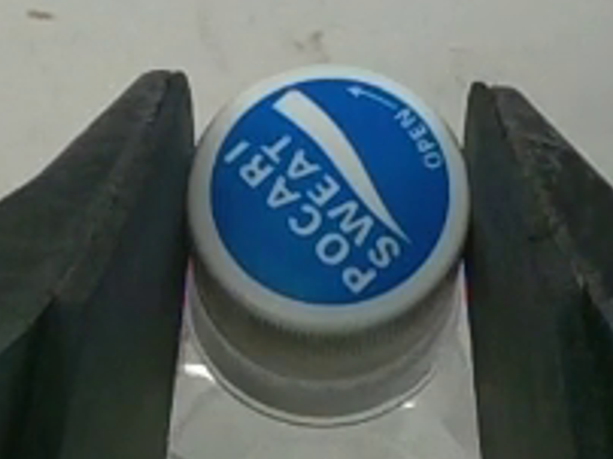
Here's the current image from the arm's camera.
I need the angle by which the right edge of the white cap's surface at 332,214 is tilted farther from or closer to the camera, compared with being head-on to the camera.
0 degrees.
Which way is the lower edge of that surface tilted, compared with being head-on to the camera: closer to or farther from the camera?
Closer.
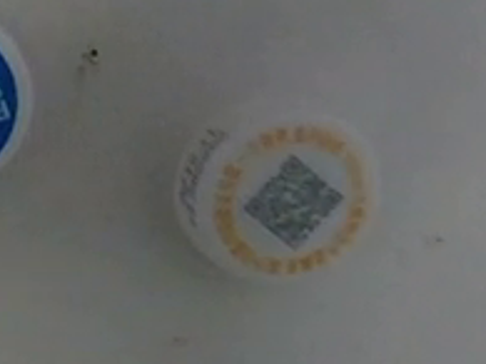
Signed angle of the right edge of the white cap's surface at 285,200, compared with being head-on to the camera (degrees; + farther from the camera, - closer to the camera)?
19
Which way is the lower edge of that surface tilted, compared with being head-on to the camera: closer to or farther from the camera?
Farther.
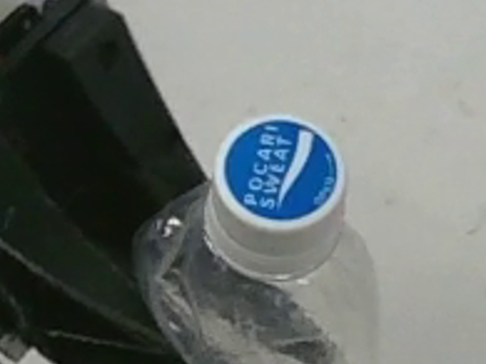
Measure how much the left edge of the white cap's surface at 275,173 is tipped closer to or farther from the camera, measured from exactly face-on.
4 degrees closer.
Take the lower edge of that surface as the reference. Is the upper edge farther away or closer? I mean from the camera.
Farther away.
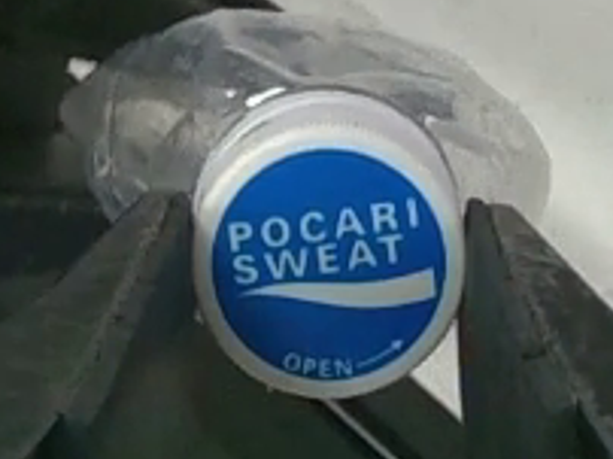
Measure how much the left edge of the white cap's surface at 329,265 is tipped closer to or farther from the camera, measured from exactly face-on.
1 degree farther.
